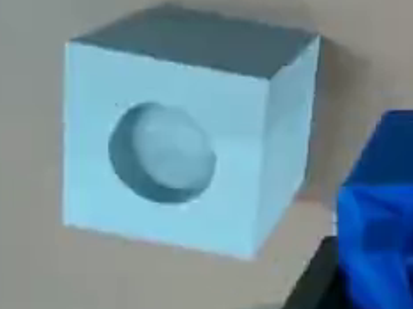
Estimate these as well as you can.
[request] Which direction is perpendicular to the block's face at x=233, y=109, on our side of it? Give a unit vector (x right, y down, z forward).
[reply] (-0.40, 0.39, -0.83)
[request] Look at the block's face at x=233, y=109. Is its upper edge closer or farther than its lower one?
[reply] closer
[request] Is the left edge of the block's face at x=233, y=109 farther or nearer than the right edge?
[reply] farther
